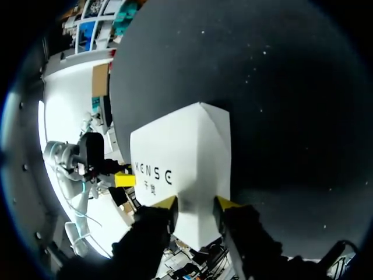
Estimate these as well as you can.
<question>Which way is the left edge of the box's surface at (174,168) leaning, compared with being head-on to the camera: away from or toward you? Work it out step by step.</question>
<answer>Normal (right, down, forward): [-0.74, -0.02, -0.67]
Result: away from me</answer>
